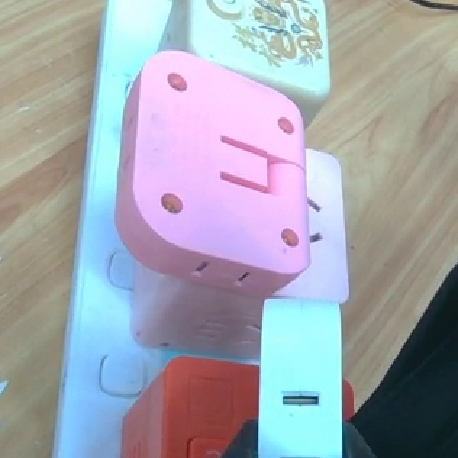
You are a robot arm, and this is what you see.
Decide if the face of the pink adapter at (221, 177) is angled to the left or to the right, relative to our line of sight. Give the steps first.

Normal (right, down, forward): x=0.40, y=-0.43, z=-0.81
Result: To the right

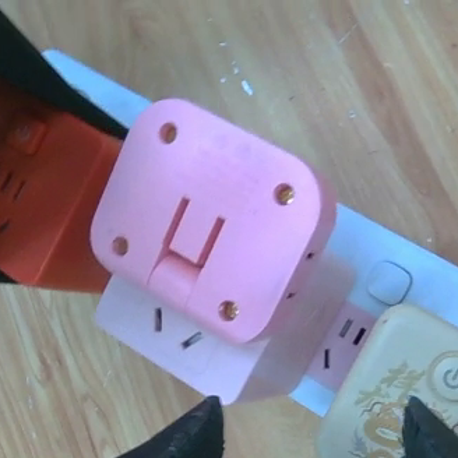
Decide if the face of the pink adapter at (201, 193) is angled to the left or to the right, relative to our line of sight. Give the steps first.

Normal (right, down, forward): x=-0.42, y=-0.07, z=-0.91
Result: To the left

